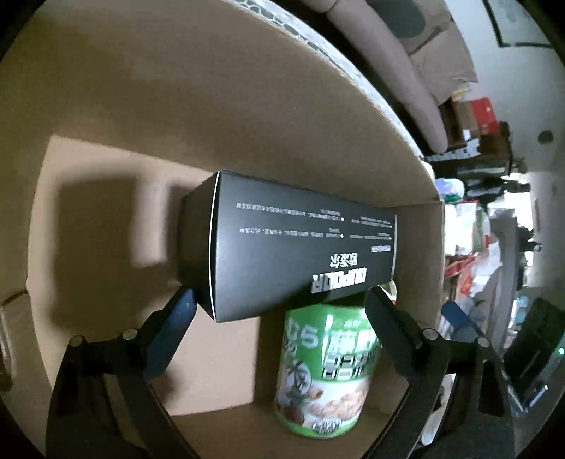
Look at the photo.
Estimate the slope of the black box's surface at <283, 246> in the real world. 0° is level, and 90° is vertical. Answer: 3 degrees.
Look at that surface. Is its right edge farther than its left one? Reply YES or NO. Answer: YES
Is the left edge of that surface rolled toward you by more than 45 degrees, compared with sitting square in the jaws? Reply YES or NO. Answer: NO
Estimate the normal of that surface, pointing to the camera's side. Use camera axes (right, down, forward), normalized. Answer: x=0.59, y=0.02, z=-0.80
